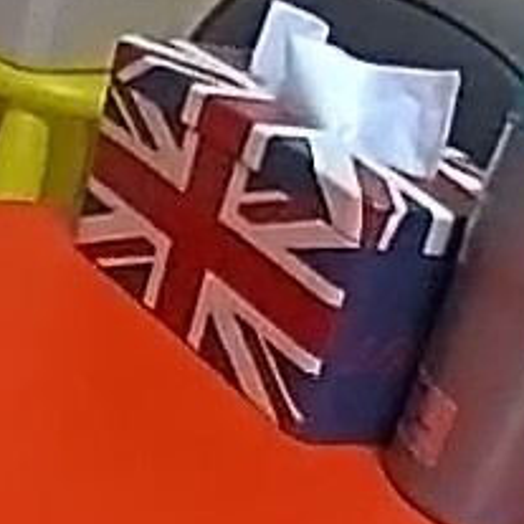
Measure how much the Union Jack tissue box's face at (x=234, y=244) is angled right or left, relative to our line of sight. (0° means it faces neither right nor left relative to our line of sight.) 50 deg left.
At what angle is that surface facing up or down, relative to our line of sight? 1 deg up.
